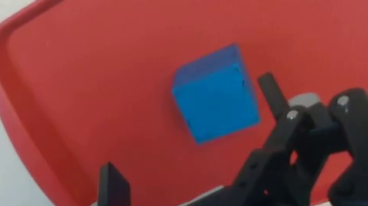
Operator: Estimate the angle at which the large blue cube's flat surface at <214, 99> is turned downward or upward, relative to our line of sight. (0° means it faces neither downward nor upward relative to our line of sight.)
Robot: 25 deg downward
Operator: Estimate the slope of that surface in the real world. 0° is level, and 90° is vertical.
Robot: 2 deg
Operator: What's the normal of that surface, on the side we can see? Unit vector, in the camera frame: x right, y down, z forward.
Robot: (-0.09, 0.43, -0.90)
